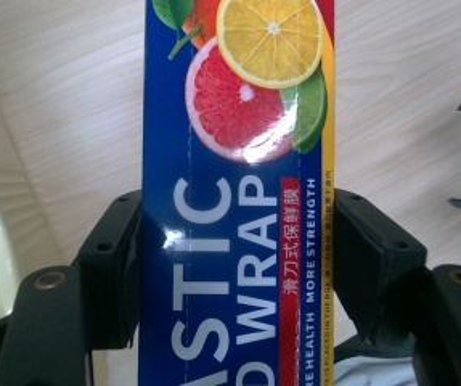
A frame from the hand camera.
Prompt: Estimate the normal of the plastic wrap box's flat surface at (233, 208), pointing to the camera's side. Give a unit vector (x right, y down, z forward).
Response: x=0.13, y=-0.01, z=-0.99

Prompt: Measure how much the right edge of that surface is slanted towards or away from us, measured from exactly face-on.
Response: Away by 8 deg.

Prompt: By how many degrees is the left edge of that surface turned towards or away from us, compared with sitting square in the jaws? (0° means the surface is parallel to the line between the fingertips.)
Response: Towards by 3 deg.

